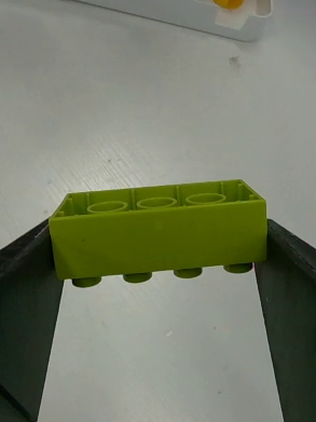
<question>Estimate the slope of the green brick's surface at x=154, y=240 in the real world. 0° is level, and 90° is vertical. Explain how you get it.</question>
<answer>Normal (right, down, forward): (0.04, 0.31, -0.95)
Up: (0.21, -0.34, -0.92)
Result: 40 degrees</answer>
